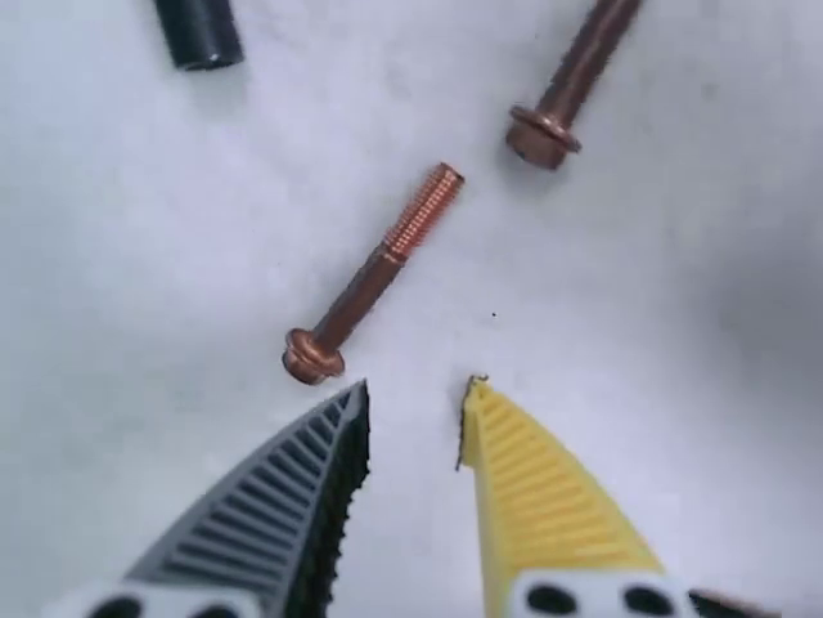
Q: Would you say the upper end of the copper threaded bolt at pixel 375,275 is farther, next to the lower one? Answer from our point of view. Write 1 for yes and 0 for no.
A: 0
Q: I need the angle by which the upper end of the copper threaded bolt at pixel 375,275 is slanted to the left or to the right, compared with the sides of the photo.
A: 38 degrees right
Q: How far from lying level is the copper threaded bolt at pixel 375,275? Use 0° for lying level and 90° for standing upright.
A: 2 degrees
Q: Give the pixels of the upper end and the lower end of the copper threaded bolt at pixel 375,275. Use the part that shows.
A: 456,171 and 295,378
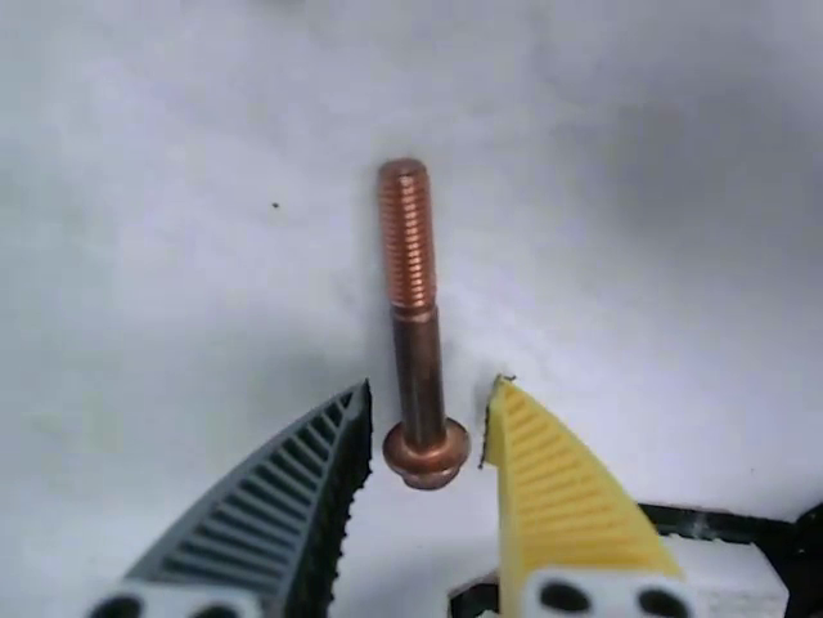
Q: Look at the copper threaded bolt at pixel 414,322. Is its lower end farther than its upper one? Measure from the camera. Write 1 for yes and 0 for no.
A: 1
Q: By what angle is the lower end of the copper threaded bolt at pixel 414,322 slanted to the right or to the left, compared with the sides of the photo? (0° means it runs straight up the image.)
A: 5 degrees right
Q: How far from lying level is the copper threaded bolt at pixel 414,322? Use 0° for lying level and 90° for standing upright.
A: 5 degrees
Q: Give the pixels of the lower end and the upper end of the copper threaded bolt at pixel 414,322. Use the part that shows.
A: 429,489 and 400,159
